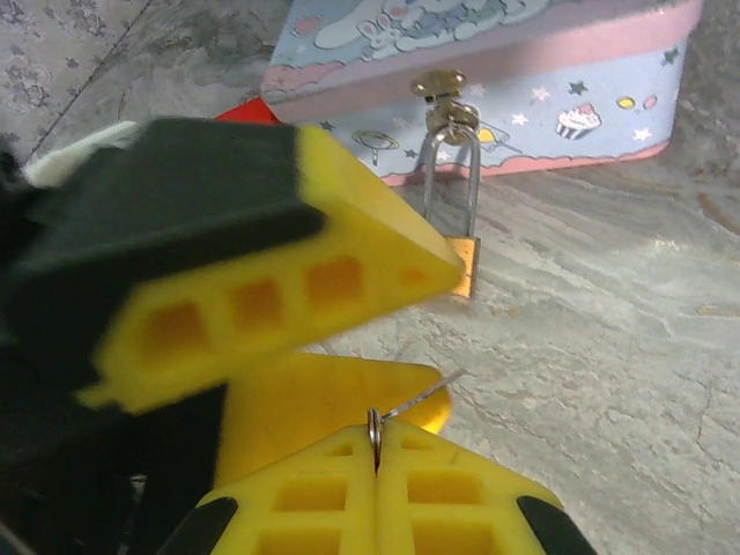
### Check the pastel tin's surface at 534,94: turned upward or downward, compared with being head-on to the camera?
downward

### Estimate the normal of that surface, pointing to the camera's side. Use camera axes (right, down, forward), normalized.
x=-0.18, y=0.92, z=-0.36

